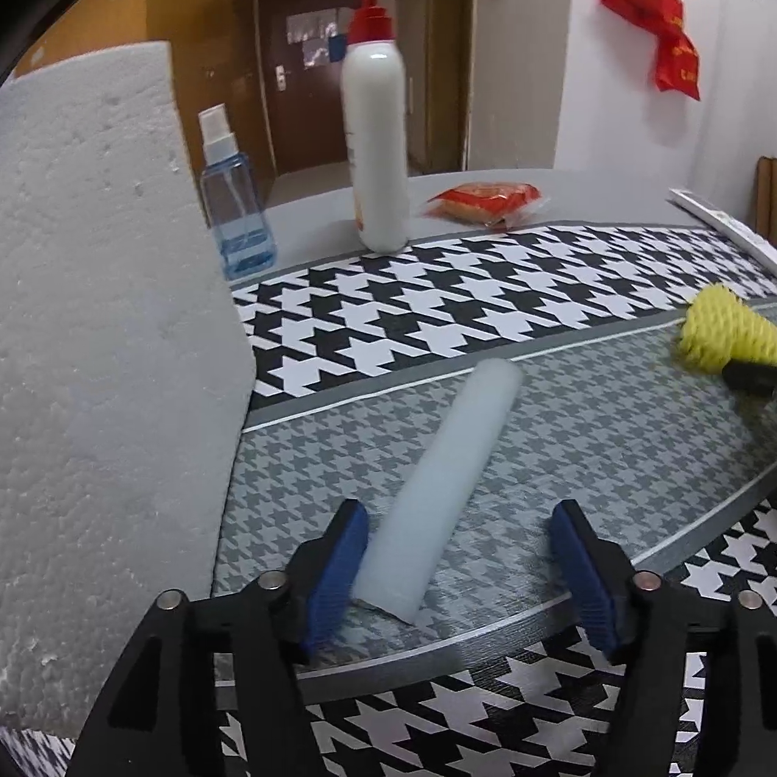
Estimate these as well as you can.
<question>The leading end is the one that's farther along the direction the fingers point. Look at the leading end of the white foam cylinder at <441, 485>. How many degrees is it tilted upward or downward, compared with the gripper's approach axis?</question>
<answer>Upward by 38°.</answer>
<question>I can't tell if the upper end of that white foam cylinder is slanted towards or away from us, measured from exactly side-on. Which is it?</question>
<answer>Away from us.</answer>
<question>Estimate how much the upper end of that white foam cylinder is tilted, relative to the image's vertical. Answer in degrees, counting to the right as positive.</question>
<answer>27</answer>
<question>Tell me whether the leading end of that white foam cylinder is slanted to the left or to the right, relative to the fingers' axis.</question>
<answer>To the right.</answer>
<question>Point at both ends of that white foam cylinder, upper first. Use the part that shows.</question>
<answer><504, 358> and <378, 610></answer>
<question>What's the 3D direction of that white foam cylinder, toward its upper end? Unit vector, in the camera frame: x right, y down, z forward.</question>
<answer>(0.49, -0.70, 0.51)</answer>
